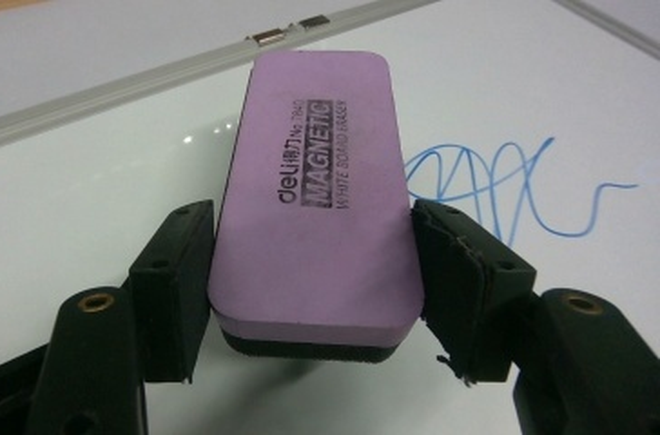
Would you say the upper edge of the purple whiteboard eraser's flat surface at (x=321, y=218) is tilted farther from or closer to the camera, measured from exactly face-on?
Farther
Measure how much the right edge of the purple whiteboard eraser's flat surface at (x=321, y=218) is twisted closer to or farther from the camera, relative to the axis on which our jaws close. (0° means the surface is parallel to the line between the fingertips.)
0 deg
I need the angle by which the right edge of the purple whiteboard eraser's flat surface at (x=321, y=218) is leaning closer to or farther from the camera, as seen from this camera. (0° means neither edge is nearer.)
Farther by 6 deg
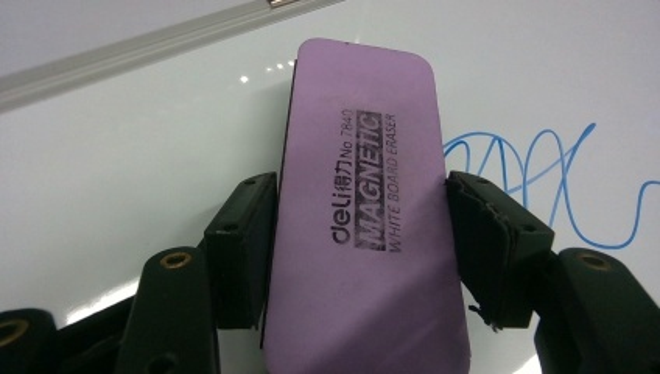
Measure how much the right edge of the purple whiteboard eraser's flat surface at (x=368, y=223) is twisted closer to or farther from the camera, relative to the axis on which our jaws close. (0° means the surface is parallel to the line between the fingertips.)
Farther by 7 deg
